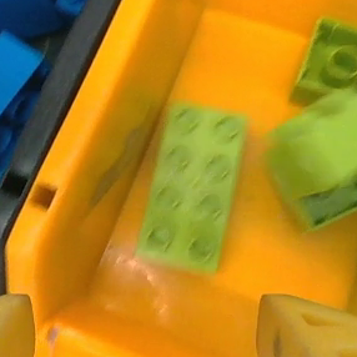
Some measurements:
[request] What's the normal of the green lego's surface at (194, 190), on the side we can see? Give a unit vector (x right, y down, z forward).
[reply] [-0.04, -0.11, -0.99]
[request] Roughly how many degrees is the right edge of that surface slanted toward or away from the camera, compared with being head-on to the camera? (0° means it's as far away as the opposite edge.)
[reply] toward by 1 degree
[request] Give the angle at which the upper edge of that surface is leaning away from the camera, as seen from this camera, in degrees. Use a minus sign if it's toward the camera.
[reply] 5
